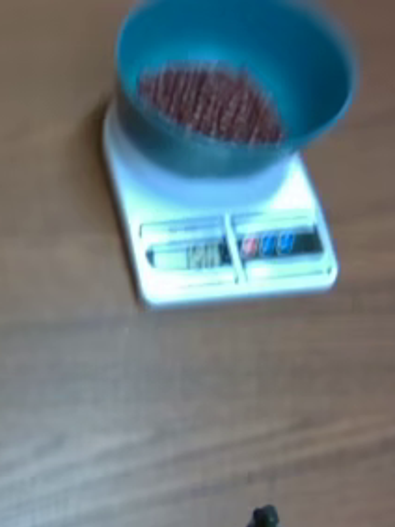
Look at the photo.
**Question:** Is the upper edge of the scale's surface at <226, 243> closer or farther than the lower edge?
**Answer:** Farther

